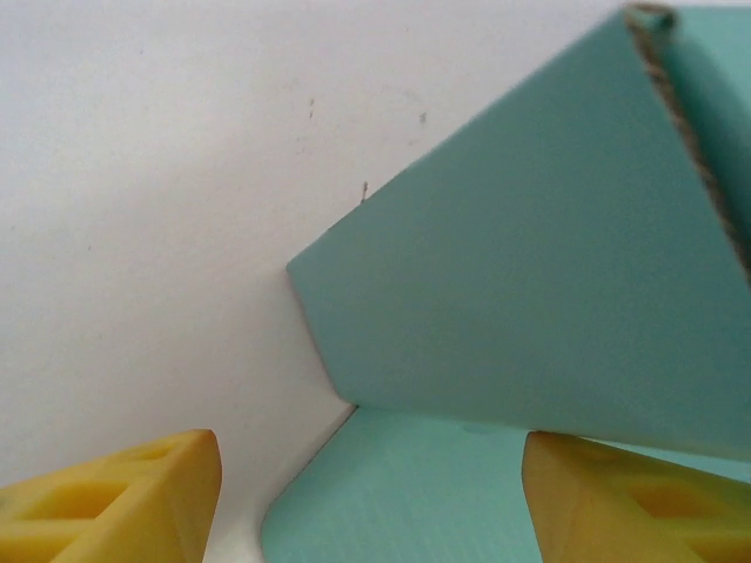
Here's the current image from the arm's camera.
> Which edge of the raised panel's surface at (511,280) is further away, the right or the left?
the left edge
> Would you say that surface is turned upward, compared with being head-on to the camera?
no
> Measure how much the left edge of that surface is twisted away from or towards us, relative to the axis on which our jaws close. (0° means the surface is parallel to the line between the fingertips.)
away from us by 49 deg
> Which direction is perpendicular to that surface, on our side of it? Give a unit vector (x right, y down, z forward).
(-0.76, 0.37, -0.53)
